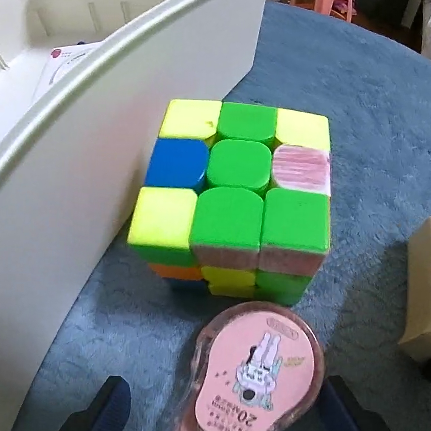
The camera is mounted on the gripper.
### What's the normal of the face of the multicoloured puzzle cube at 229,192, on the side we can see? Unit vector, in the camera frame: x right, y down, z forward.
[-0.08, -0.47, -0.88]

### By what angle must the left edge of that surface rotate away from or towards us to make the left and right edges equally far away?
turn it towards us by 3°

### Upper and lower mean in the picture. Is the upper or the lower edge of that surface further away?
upper

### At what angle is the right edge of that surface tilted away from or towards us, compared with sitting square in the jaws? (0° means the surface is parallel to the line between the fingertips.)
towards by 4°

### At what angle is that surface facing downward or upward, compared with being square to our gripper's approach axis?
up by 29°

